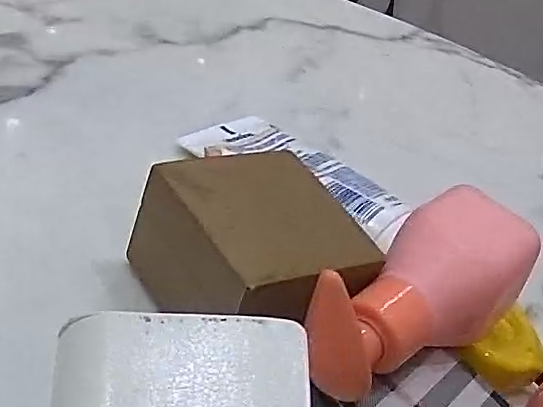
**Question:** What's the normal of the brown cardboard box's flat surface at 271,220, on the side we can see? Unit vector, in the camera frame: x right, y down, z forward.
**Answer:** x=0.34, y=-0.74, z=-0.58

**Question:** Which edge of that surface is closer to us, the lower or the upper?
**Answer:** The lower edge

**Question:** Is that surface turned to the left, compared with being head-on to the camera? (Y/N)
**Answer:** N

